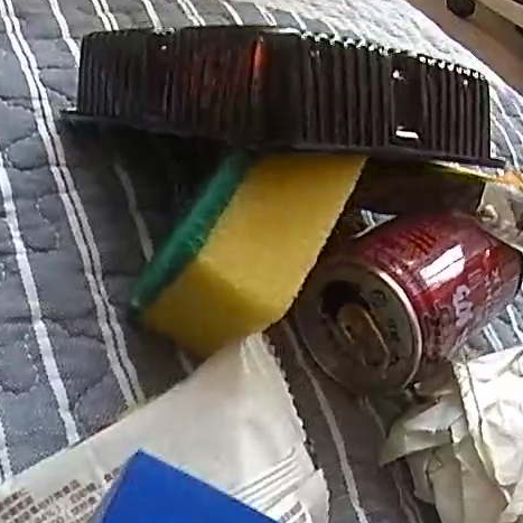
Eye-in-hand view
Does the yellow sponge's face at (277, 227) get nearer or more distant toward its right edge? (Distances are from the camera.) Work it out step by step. Normal (right, down, forward): (0.42, -0.29, -0.86)
Result: More distant
